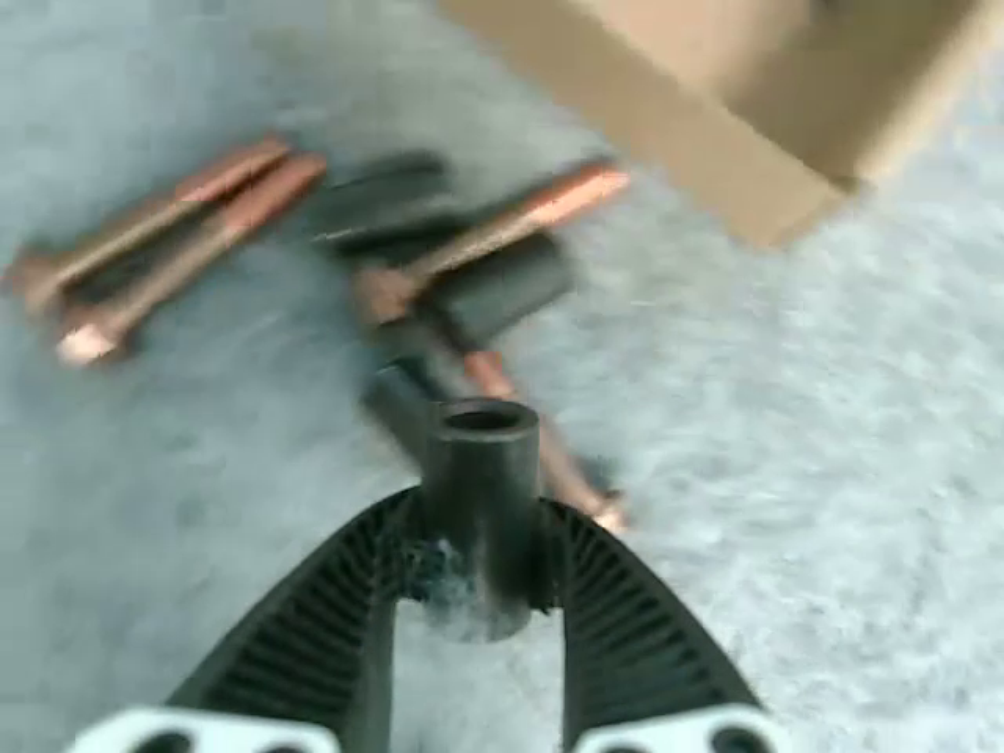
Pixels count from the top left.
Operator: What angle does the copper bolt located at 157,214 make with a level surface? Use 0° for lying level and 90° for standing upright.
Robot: 7 degrees
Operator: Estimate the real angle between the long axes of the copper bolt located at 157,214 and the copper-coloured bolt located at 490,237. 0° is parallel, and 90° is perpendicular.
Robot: 5 degrees
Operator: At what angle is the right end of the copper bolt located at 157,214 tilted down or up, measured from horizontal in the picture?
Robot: 30 degrees up
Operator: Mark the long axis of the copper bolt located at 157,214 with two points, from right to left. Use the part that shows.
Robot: 285,141 and 15,296
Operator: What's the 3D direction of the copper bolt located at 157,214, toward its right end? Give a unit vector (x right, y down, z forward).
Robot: [0.83, -0.55, 0.13]
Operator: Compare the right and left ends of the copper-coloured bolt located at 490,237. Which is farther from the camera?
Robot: right
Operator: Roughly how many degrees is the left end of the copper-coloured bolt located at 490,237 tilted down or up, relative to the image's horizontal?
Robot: 27 degrees down
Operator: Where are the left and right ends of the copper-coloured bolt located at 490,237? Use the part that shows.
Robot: 360,304 and 624,167
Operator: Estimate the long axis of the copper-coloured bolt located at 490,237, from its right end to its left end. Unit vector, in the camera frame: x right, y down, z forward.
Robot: [-0.87, 0.48, -0.12]
